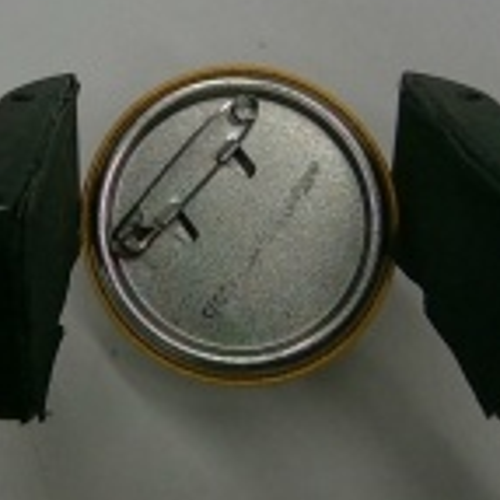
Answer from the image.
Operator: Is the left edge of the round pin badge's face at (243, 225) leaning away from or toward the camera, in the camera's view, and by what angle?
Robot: toward by 1 degree
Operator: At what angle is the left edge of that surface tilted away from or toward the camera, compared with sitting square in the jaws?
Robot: away by 4 degrees
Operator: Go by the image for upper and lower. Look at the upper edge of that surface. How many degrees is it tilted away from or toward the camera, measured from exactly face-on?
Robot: away by 6 degrees
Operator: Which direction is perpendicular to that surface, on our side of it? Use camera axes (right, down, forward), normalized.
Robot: (0.03, -0.07, -1.00)
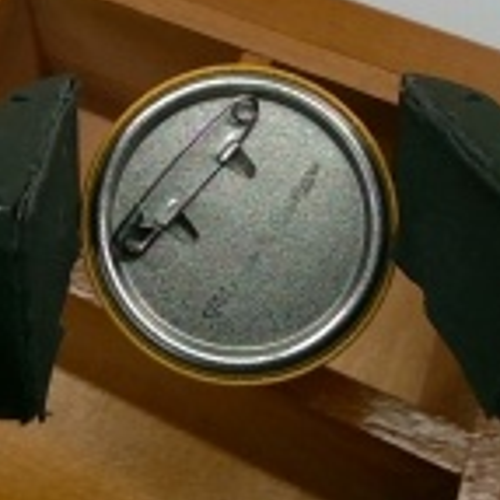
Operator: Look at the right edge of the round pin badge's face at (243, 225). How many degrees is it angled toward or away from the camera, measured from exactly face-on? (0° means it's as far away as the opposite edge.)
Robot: away by 4 degrees
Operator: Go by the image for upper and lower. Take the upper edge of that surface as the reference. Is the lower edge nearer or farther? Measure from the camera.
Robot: nearer
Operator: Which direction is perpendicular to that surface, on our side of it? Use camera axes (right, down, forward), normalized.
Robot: (0.08, -0.19, -0.98)
